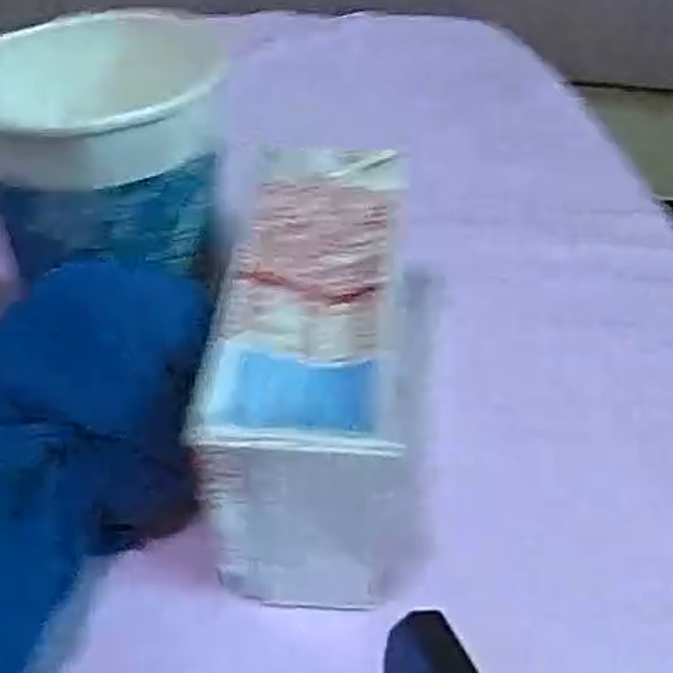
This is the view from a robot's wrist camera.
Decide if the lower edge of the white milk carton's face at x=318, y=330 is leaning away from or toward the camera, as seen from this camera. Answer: toward the camera
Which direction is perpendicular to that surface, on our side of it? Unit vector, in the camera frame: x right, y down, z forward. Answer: (0.09, -0.76, -0.64)
